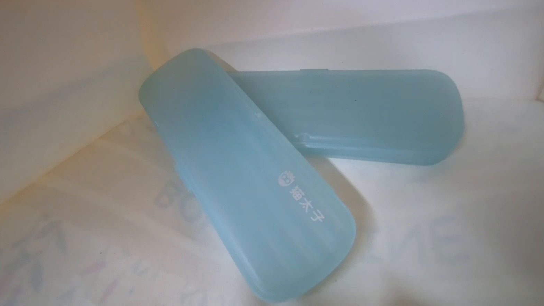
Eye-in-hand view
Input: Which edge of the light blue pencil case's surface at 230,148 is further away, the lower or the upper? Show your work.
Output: Normal (right, down, forward): [-0.13, -0.47, -0.87]
Result: The upper edge
